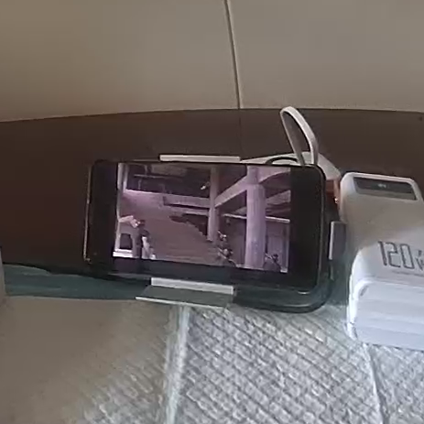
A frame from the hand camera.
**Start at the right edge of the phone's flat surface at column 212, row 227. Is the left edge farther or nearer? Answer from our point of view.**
Farther

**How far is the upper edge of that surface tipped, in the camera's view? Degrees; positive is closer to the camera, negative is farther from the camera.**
-6

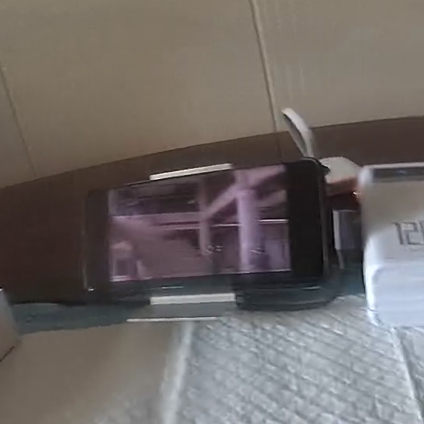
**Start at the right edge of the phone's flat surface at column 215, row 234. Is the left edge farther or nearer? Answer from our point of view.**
Farther

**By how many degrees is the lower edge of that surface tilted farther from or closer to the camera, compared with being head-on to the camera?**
Closer to the camera by 6 degrees

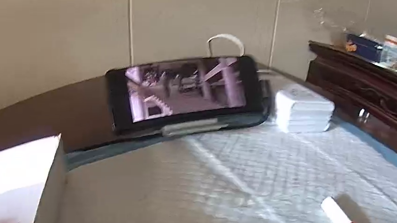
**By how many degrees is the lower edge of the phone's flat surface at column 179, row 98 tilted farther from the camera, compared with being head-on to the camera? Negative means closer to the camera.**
-16

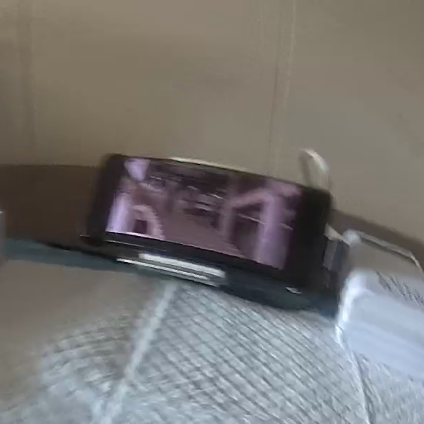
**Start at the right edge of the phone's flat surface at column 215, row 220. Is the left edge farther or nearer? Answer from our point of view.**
Farther

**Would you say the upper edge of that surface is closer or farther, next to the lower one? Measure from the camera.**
Farther

